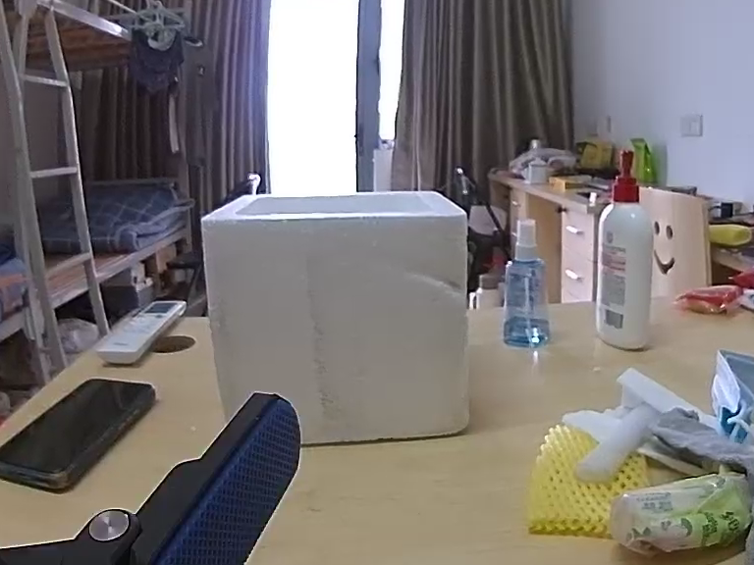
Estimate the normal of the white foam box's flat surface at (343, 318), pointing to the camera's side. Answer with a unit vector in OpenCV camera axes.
(0.05, 0.23, -0.97)
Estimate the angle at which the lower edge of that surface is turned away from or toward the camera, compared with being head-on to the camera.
Away by 17 degrees.
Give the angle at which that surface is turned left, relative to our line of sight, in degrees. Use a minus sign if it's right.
0
